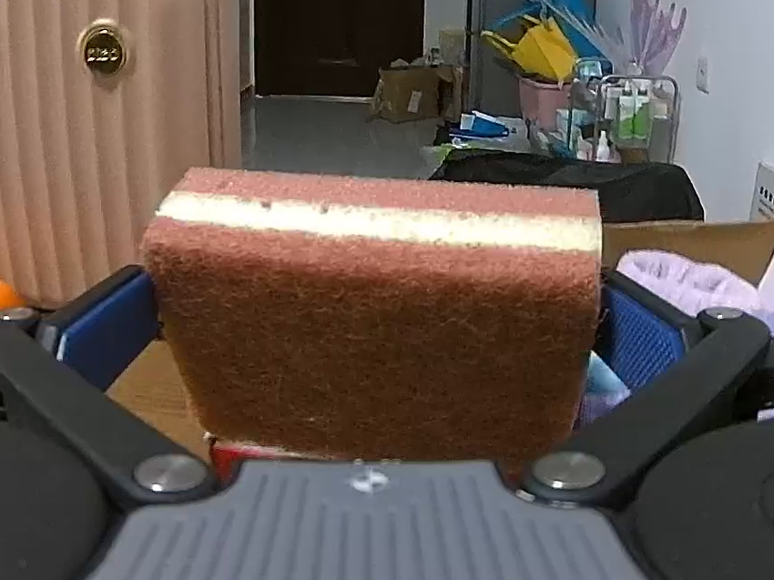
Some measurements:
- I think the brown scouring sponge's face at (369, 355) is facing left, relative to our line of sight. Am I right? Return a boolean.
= true
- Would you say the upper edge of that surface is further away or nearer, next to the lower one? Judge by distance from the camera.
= nearer
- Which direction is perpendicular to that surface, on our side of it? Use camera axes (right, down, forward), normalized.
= (-0.17, 0.59, -0.78)
